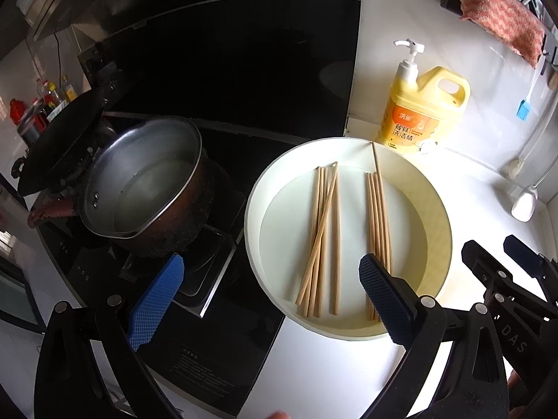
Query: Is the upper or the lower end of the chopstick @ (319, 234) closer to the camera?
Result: the lower end
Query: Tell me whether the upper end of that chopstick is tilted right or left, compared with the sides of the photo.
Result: right
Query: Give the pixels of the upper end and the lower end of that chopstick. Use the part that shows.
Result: (337, 162) and (298, 305)
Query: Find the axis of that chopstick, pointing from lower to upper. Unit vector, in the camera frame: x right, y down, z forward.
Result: x=0.32, y=-0.83, z=0.46
